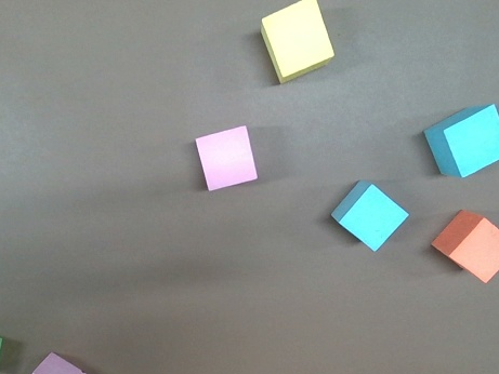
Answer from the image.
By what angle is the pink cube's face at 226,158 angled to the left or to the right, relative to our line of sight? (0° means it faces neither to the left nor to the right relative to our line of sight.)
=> To the left by 6°.
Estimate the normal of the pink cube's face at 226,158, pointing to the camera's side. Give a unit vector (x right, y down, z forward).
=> (-0.04, 0.10, -0.99)
